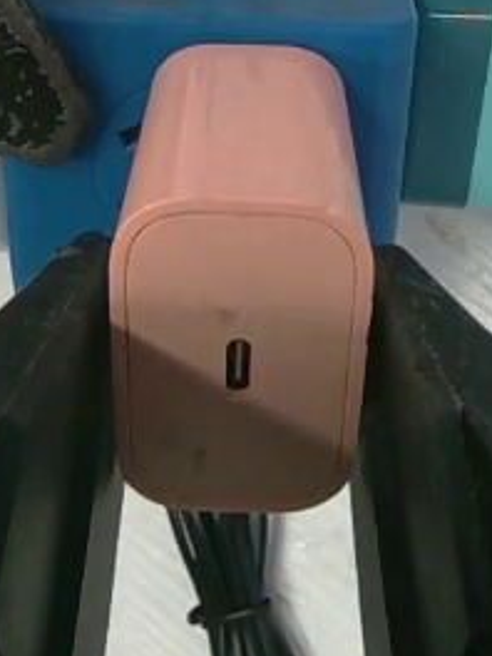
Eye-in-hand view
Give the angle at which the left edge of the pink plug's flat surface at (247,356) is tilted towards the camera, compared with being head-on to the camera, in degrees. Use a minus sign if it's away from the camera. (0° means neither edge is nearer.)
-1
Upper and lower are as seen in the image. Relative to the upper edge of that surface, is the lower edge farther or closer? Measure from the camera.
Farther.
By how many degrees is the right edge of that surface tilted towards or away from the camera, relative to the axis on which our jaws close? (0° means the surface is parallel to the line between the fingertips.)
0°.
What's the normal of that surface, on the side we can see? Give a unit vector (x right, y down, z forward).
(-0.01, 0.48, -0.88)
